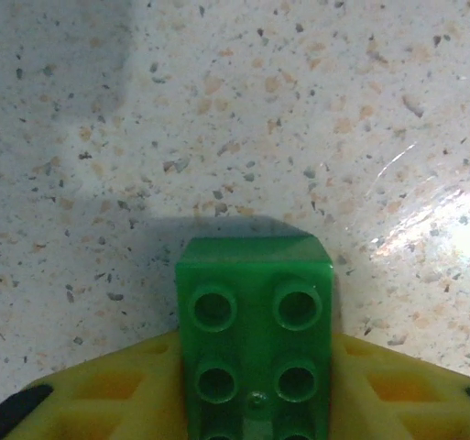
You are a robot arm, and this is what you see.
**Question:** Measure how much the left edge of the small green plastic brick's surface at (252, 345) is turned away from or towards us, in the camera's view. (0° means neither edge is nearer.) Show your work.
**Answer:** Normal (right, down, forward): x=-0.06, y=0.24, z=-0.97
Result: 1 deg away

